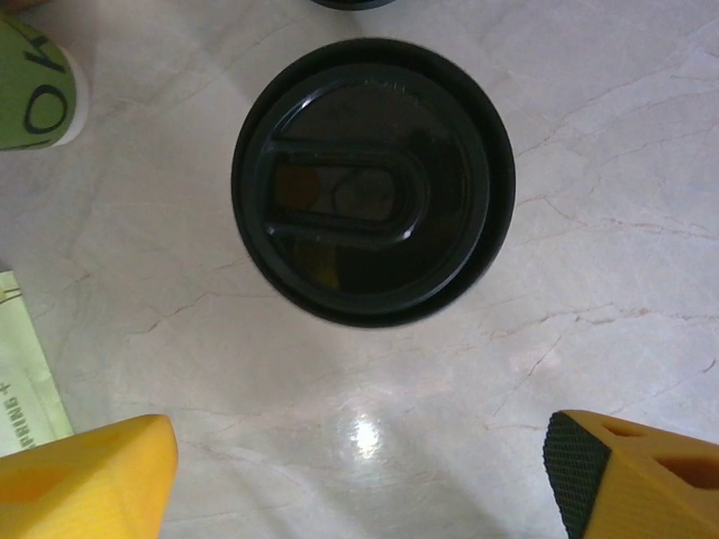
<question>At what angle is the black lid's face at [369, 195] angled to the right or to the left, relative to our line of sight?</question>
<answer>6° to the left</answer>
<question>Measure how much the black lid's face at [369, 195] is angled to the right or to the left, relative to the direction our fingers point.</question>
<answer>8° to the left</answer>
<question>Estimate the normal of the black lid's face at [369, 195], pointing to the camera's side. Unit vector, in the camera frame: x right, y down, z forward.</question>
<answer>[-0.13, 0.21, -0.97]</answer>
